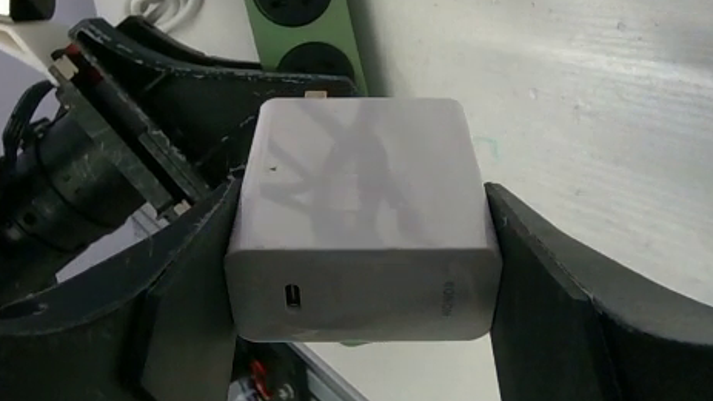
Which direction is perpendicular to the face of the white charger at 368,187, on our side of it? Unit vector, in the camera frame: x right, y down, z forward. (0.00, -0.72, -0.69)
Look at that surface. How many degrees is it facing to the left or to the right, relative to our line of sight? to the right by 1 degree
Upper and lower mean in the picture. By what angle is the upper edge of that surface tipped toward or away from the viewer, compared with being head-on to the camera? away from the viewer by 48 degrees
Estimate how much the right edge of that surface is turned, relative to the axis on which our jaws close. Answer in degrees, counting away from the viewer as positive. 1
